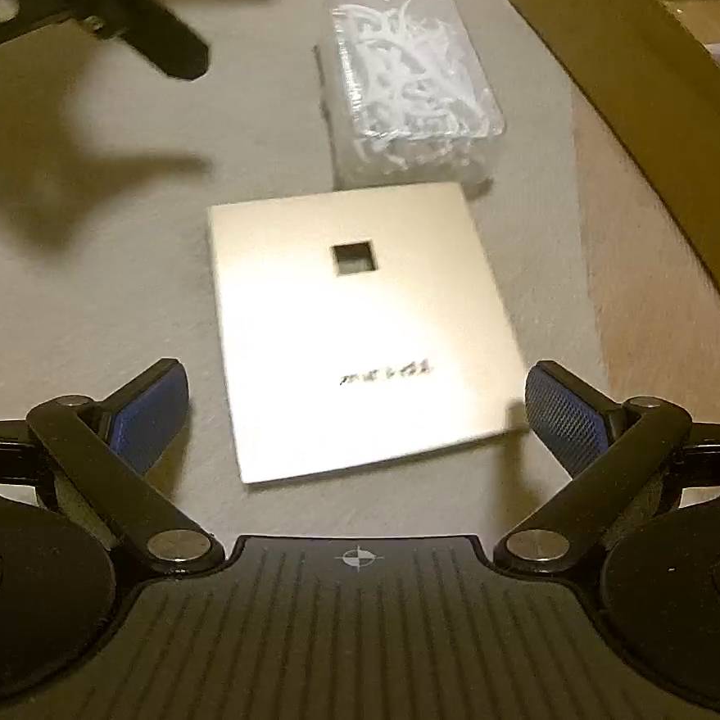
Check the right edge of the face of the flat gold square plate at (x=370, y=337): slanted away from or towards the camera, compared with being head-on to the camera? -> away
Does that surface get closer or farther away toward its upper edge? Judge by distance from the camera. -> farther away
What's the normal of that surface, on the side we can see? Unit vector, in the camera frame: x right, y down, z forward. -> [0.12, -0.36, -0.93]
